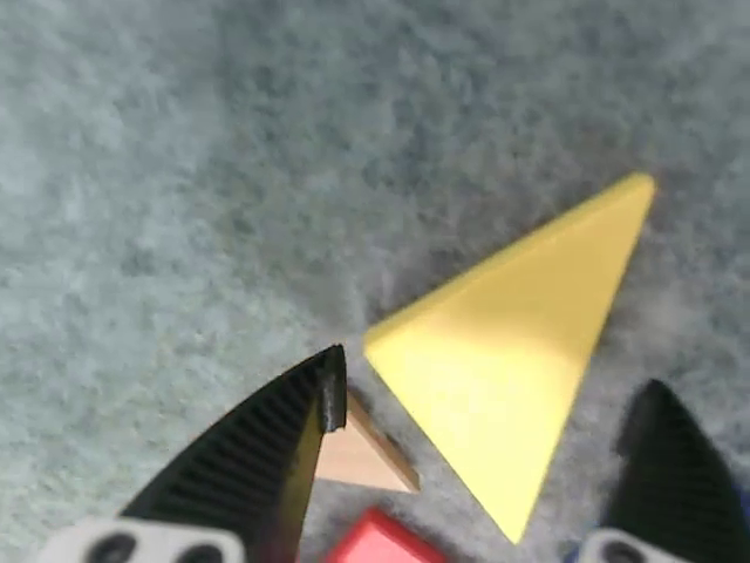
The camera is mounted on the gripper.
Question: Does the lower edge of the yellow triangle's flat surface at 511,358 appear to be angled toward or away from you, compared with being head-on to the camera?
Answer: away

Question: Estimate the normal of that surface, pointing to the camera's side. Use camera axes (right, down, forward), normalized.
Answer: (-0.15, 0.37, -0.92)

